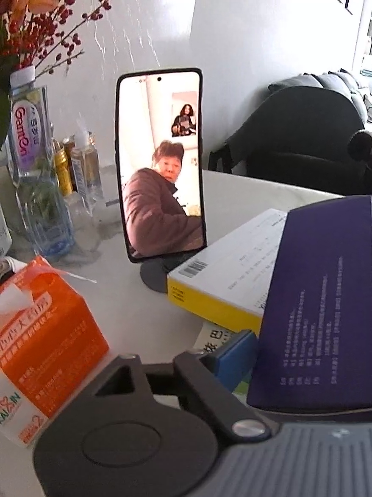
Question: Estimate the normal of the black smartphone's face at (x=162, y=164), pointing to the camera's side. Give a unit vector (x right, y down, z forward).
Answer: [0.09, 0.31, -0.95]

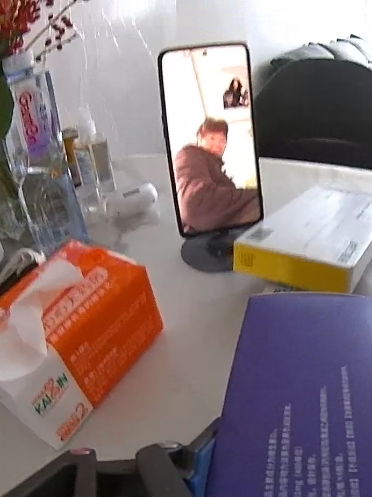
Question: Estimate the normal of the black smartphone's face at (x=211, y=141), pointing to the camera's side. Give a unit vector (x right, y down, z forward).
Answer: [0.14, 0.24, -0.96]

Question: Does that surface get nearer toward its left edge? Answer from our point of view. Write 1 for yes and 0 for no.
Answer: 1

